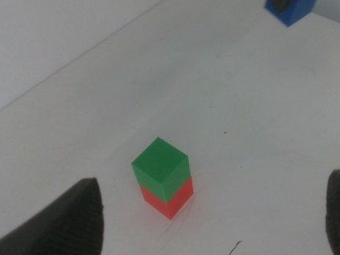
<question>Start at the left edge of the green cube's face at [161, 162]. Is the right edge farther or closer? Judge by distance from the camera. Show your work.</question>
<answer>Normal (right, down, forward): [-0.15, -0.57, -0.81]
Result: closer</answer>
